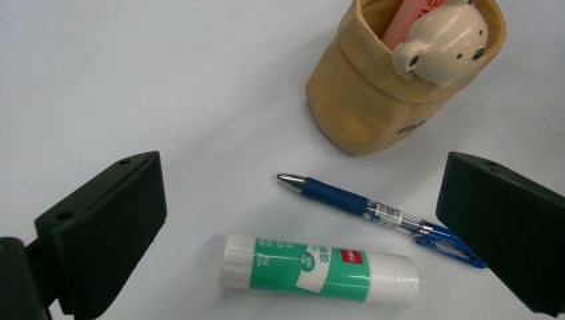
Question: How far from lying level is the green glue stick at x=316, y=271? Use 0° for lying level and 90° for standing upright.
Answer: 1°

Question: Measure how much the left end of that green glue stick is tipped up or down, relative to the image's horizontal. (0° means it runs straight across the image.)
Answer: up by 8°

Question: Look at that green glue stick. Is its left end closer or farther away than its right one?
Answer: closer

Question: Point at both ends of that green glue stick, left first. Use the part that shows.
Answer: x=223, y=258 and x=418, y=286

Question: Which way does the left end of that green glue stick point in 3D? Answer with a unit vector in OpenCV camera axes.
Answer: x=-0.98, y=-0.17, z=-0.07

